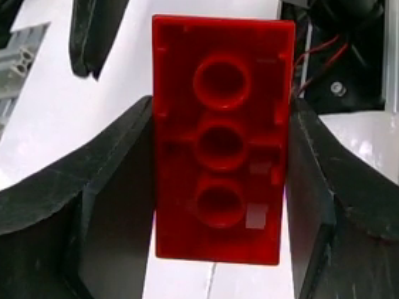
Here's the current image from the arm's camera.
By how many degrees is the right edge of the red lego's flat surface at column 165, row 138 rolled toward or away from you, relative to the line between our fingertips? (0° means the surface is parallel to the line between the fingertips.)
toward by 4 deg
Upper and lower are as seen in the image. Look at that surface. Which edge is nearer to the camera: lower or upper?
upper
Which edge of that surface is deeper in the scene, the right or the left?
left
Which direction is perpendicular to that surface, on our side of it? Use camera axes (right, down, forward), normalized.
(-0.15, 0.45, -0.88)
